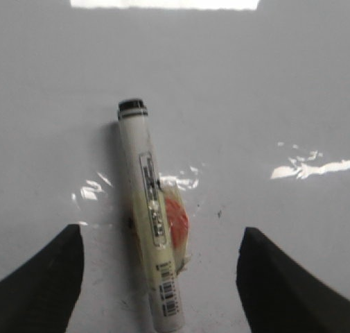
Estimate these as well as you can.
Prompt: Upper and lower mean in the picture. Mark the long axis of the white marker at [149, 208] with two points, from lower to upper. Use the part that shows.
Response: [170, 331] and [129, 99]

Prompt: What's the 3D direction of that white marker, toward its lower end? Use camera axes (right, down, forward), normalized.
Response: x=0.18, y=0.98, z=0.00

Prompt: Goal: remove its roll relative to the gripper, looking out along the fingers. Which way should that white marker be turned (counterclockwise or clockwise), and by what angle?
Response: Turn it CW by 13°

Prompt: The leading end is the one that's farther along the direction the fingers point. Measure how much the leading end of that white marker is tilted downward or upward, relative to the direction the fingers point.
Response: Up by 67°

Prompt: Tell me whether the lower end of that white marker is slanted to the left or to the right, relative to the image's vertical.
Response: Right

